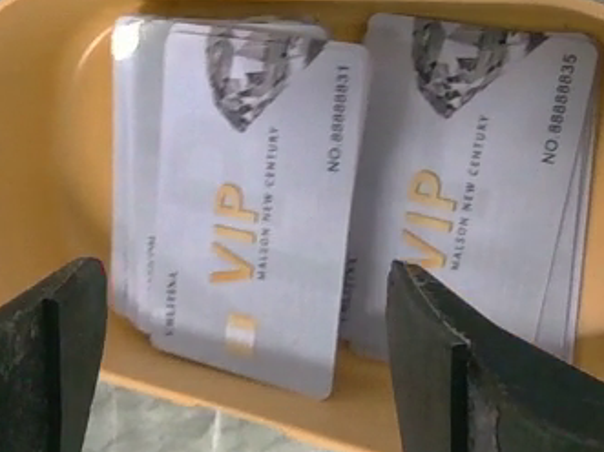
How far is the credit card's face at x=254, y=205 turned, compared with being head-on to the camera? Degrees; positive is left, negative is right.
29
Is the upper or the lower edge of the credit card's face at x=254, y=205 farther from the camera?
lower
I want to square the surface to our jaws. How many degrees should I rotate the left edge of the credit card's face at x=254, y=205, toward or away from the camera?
turn it toward the camera by 27 degrees
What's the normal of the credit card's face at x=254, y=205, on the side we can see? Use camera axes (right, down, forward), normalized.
[-0.43, 0.20, -0.88]
